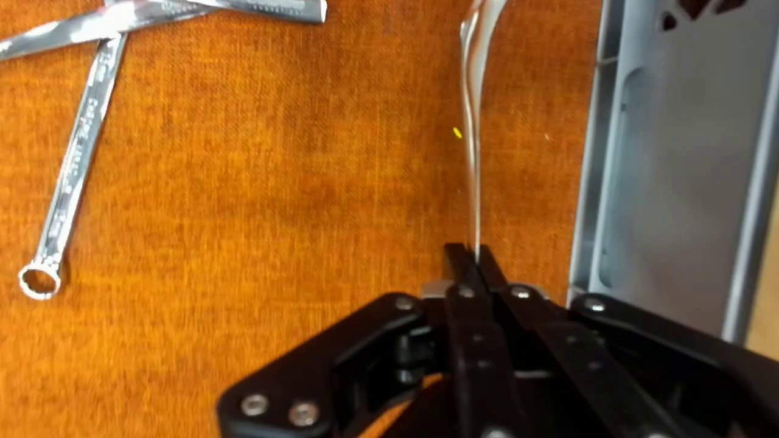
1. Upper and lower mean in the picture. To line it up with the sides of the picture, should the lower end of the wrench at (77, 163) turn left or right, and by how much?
Turn it right by 17 degrees
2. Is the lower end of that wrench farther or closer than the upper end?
Farther
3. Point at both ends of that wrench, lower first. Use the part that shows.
(35, 299) and (117, 31)
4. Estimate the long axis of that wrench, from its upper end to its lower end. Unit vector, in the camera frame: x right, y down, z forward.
[-0.34, 0.94, 0.07]
